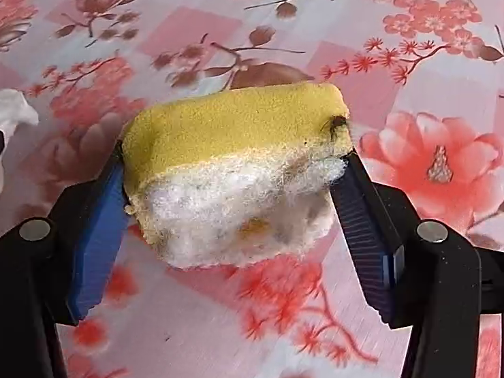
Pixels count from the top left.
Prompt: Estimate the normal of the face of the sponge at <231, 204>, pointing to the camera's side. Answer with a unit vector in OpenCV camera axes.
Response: [0.16, 0.76, -0.63]

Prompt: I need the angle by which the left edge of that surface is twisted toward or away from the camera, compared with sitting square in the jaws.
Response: 7 deg toward

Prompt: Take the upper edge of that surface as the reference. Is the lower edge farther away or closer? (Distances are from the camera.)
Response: farther away

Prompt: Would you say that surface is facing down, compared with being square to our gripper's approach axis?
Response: yes

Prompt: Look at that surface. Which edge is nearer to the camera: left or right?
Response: left

